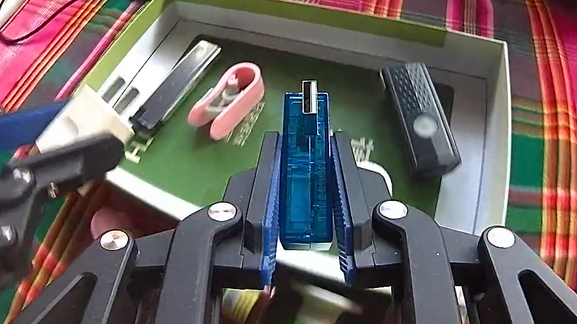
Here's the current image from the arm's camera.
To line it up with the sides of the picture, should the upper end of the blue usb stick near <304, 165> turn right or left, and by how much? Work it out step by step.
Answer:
Ends: upper <304, 81>; lower <304, 249>
Result: 0°
